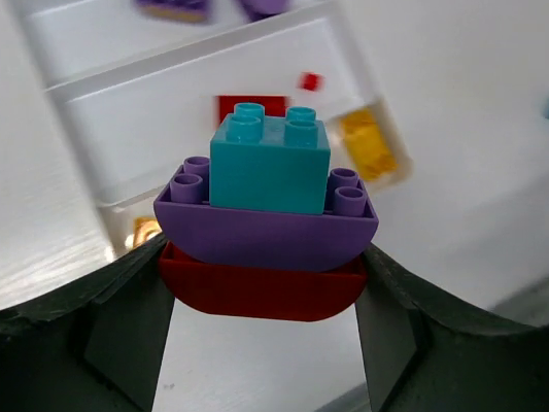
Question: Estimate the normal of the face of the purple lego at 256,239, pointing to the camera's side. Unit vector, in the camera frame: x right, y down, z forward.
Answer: [-0.06, 0.50, -0.86]

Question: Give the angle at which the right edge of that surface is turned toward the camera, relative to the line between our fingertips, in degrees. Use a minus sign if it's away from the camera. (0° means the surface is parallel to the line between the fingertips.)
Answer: 2

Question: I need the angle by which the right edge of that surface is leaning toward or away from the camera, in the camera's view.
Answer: 7° toward

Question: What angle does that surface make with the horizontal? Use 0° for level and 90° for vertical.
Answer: 37°

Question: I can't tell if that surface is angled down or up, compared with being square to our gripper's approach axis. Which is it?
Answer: Up

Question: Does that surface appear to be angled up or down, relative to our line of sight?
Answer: Down

